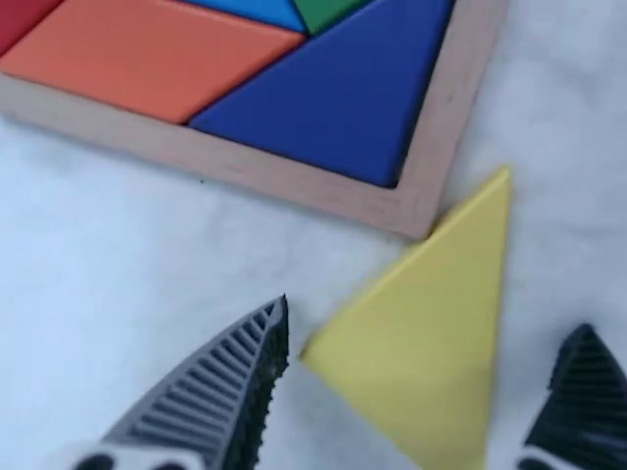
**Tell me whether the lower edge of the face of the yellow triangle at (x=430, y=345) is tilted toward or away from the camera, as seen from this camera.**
Away

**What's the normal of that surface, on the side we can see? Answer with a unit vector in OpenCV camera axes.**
[-0.16, 0.31, -0.94]

